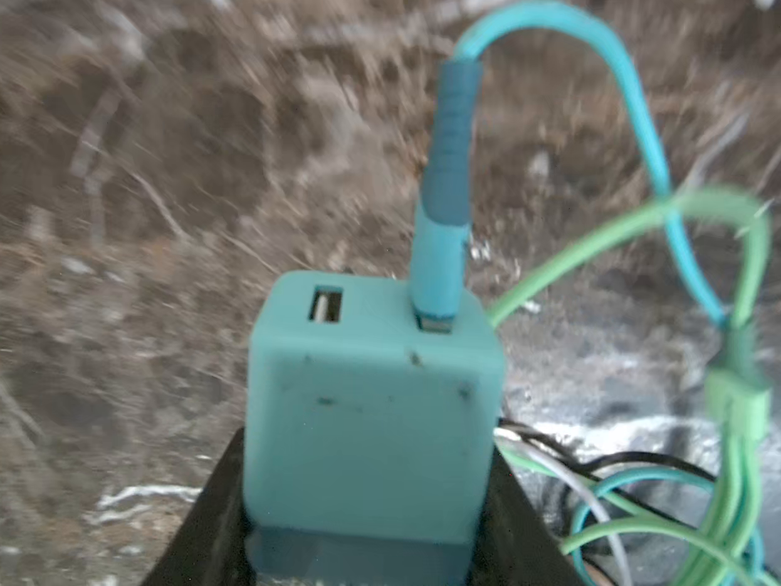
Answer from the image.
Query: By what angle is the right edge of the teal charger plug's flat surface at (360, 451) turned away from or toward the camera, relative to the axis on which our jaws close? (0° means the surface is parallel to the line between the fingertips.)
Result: toward the camera by 2 deg
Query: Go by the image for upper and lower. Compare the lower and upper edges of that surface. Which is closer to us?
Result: the upper edge
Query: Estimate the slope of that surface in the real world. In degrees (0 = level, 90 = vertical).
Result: 10 deg
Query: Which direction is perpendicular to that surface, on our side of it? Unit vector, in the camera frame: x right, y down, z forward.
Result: [0.05, 0.39, -0.92]
